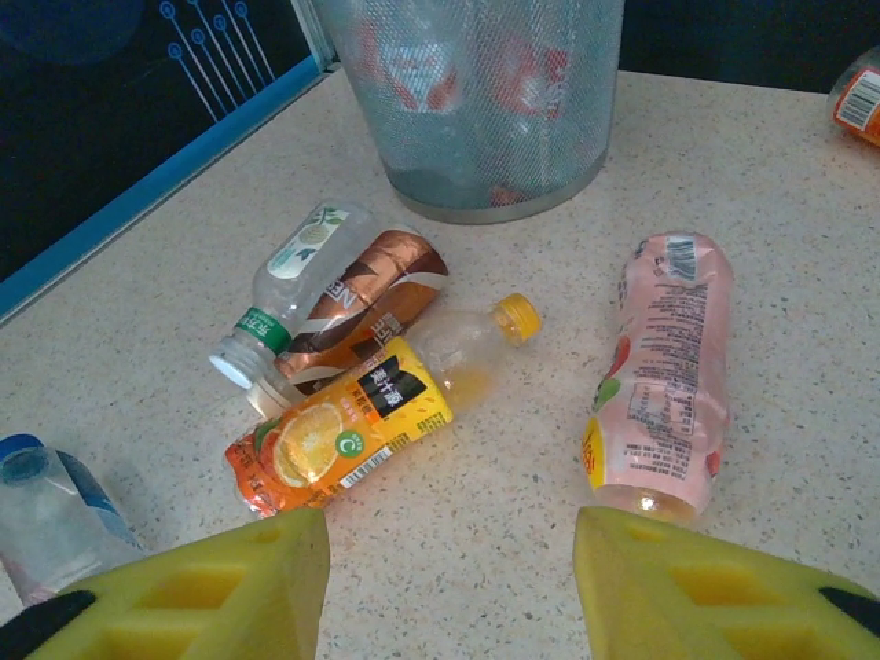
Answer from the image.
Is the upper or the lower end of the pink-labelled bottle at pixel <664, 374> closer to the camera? The lower end.
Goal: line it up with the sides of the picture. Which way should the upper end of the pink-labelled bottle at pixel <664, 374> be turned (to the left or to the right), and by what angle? Turn it 7 degrees to the left.
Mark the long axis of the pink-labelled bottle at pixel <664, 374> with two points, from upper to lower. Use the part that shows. <681, 233> and <647, 516>
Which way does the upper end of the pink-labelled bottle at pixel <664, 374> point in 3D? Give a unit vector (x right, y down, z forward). x=0.32, y=-0.77, z=0.55
